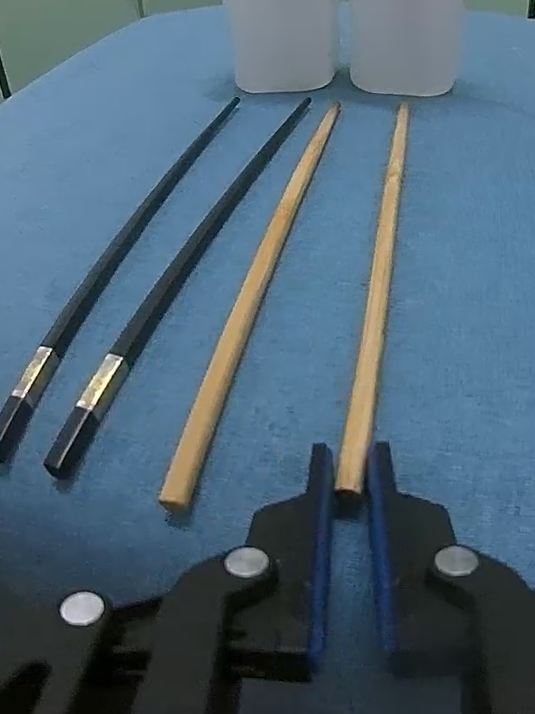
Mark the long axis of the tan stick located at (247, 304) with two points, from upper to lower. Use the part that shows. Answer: (336, 102) and (170, 511)
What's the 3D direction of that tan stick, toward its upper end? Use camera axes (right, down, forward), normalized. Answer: [0.25, -0.75, 0.62]
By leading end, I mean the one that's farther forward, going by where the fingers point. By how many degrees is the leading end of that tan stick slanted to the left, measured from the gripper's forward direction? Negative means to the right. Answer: -10
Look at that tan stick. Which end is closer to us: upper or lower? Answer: Lower.
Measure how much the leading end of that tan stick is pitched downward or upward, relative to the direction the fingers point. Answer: 32° up.
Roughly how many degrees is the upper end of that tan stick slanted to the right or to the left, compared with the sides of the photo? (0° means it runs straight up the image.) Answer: 22° right.
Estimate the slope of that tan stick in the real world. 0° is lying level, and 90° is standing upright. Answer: 1°.
